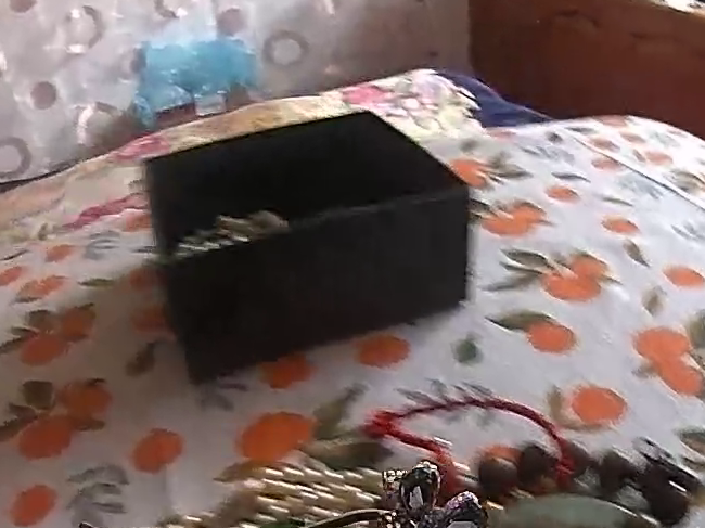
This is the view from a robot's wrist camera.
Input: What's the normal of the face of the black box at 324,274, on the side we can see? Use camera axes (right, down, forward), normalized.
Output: (0.33, 0.47, -0.82)
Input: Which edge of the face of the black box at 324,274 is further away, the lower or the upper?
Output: The lower edge.
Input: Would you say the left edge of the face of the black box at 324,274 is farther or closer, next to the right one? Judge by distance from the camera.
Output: Closer.
